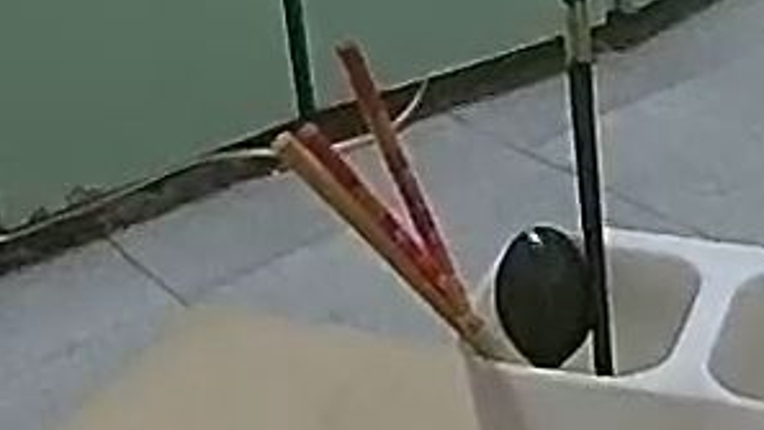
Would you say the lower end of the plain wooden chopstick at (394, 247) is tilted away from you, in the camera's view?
yes
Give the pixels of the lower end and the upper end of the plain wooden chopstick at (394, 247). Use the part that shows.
(506, 363) and (283, 130)
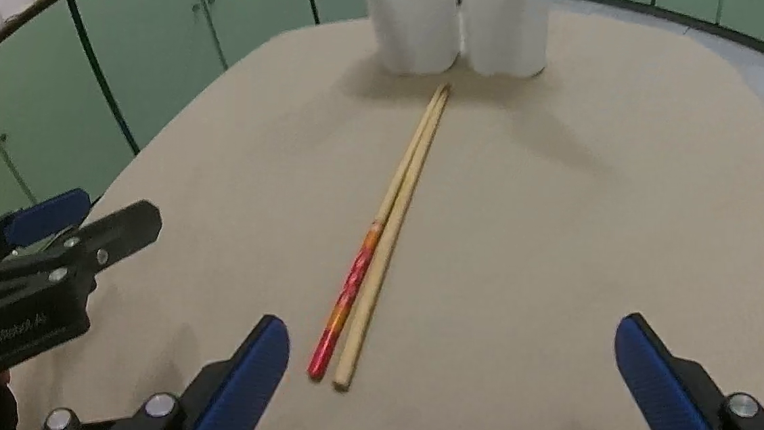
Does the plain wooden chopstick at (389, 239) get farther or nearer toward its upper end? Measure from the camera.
farther
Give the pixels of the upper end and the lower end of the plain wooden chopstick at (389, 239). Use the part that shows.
(445, 90) and (337, 389)
